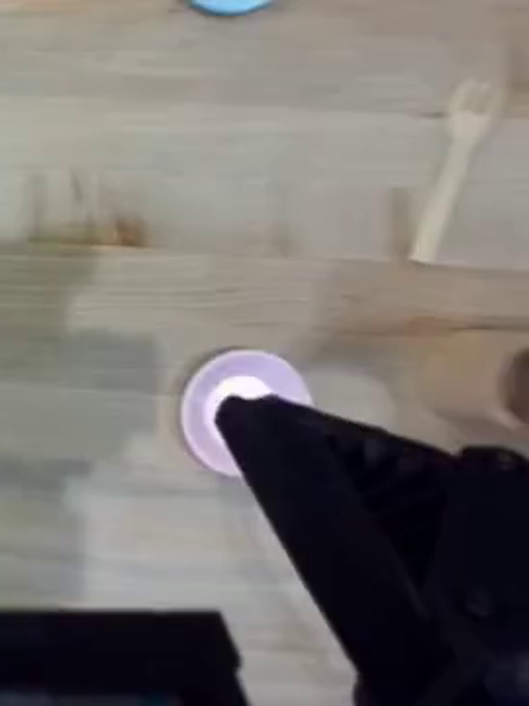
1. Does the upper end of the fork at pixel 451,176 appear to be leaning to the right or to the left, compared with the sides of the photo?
To the right.
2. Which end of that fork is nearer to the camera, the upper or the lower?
The lower end.
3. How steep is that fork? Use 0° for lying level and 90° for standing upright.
1 deg.
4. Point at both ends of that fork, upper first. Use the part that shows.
484,82 and 421,262
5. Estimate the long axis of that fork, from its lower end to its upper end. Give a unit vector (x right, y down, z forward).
x=0.29, y=-0.95, z=0.10
